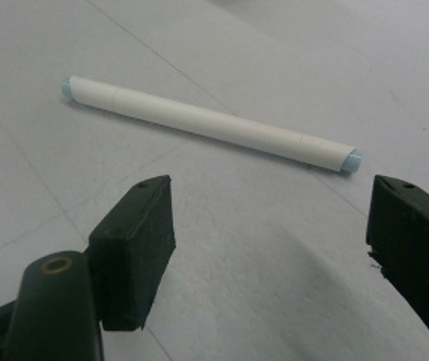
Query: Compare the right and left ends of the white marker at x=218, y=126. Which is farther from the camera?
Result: The left end
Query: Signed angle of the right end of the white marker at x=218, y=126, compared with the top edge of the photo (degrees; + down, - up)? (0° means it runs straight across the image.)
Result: 15
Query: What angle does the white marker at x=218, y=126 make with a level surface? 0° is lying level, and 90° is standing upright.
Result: 0 degrees
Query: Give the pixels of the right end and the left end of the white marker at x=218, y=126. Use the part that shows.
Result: x=360, y=165 and x=63, y=85
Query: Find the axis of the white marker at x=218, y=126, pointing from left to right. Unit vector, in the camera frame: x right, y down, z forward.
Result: [0.95, 0.27, -0.18]
